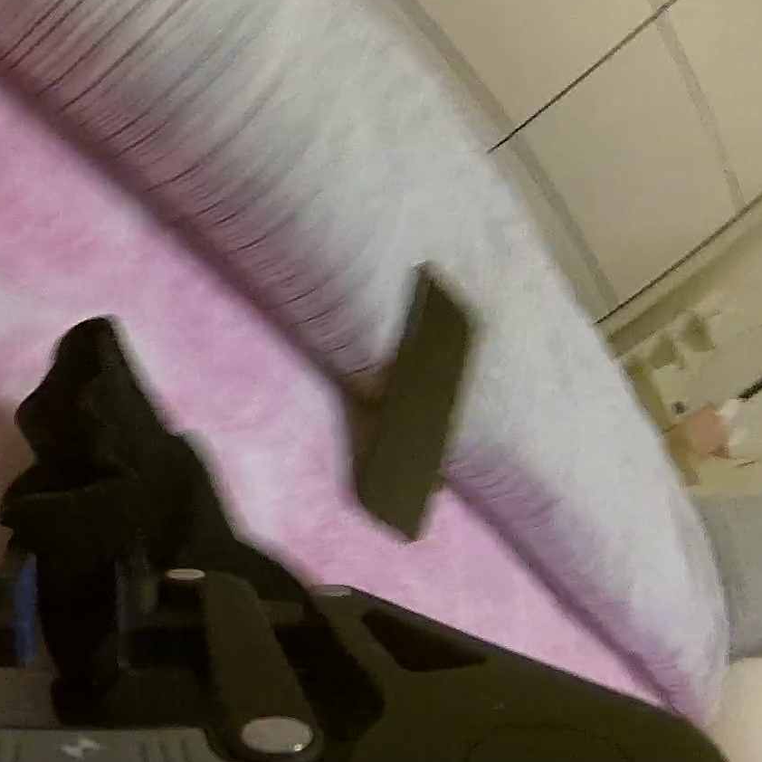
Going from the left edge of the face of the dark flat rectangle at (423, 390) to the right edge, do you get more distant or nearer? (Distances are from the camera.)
more distant
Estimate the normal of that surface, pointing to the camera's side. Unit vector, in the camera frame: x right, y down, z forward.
(0.76, 0.00, -0.65)
